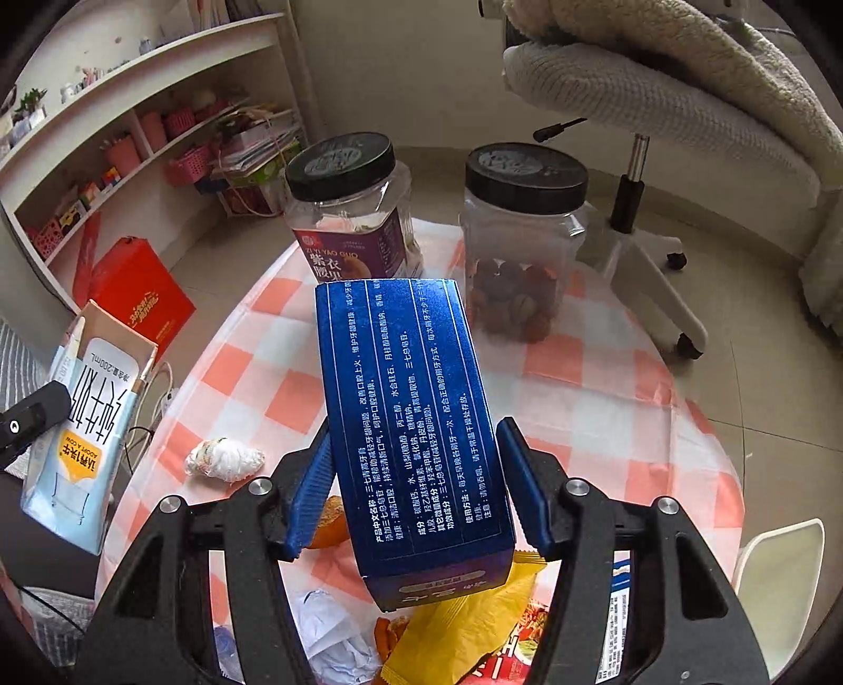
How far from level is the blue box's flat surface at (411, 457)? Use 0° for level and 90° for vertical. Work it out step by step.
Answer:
Normal (right, down, forward): [0.09, -0.42, -0.90]
Up: [-0.12, -0.57, -0.81]
Result: 15°.
